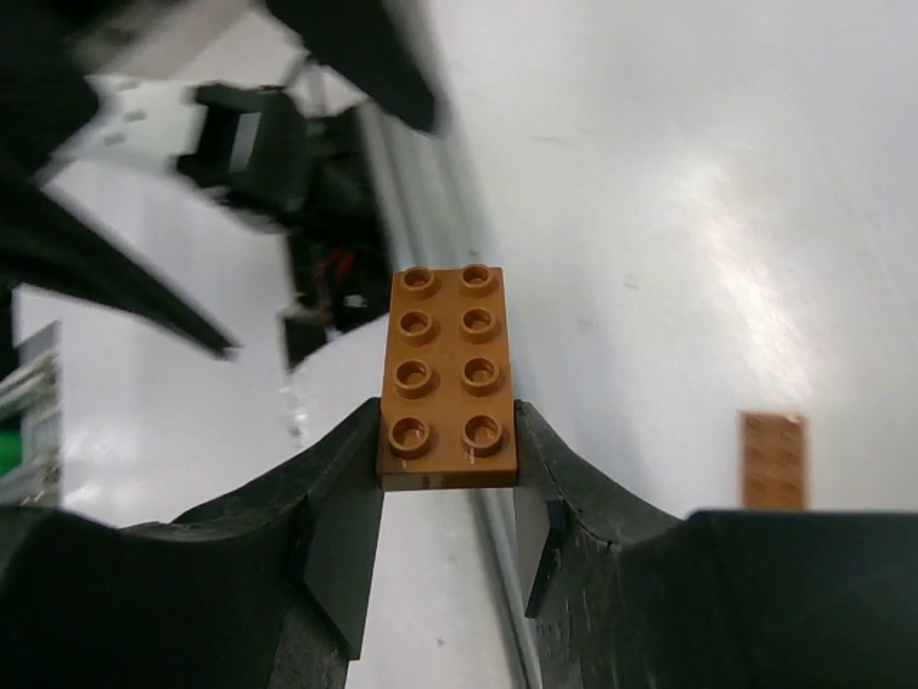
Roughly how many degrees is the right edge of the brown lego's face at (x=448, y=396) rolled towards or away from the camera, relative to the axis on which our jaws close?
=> 2° towards the camera
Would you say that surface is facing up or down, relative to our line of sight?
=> up
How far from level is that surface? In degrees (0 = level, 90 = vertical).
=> 37°
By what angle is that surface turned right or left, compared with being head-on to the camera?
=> 5° left
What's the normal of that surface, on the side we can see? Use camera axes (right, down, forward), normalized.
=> x=-0.06, y=-0.62, z=-0.78
